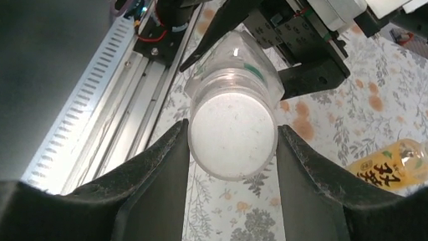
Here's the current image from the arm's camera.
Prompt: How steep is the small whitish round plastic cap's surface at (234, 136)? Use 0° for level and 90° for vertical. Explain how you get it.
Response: Normal (right, down, forward): x=-0.10, y=0.22, z=-0.97
Up: x=0.31, y=-0.40, z=-0.86
Result: 44°

